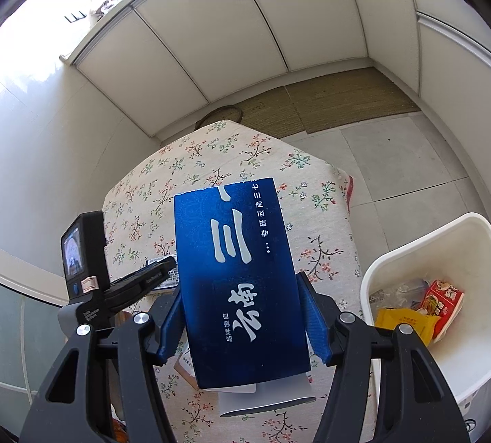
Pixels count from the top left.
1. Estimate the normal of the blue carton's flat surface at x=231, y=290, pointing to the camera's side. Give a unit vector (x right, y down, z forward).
(0.02, -0.34, -0.94)
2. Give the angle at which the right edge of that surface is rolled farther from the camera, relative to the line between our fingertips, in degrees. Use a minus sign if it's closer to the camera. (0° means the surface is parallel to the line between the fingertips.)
1
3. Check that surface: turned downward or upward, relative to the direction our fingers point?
Up
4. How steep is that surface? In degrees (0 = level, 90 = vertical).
27°
